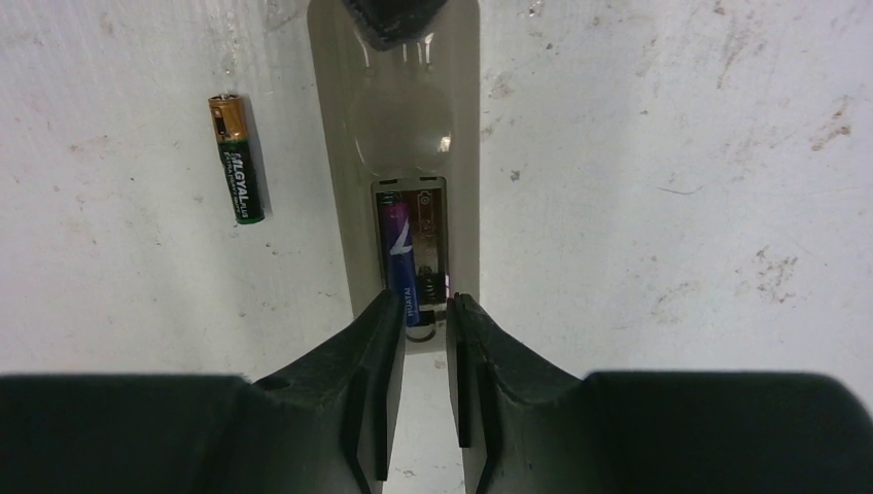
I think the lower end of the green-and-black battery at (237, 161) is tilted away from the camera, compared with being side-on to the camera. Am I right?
Yes.
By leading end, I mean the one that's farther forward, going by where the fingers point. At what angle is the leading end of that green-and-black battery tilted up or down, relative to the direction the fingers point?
67° up.
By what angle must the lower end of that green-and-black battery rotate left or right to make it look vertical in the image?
Turn it 12° left.
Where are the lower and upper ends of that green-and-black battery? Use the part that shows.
(250, 223) and (222, 94)
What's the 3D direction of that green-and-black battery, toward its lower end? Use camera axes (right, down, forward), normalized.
(0.02, 0.89, 0.46)
